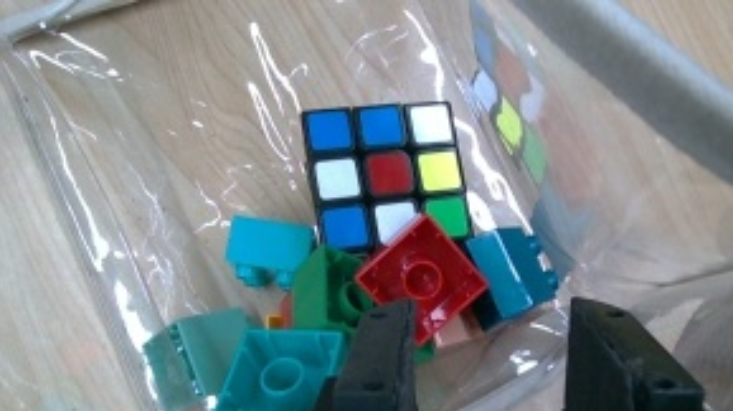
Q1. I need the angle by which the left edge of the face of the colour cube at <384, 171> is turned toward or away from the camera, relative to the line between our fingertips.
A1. 10 deg toward the camera

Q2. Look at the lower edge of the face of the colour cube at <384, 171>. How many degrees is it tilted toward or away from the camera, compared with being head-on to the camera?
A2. 22 deg toward the camera

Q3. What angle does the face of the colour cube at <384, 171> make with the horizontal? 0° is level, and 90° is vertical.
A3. 1 deg

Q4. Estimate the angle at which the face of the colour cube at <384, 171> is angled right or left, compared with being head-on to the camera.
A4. 5 deg right

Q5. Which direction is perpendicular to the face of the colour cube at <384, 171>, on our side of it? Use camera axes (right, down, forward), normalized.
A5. x=0.04, y=-0.31, z=-0.95

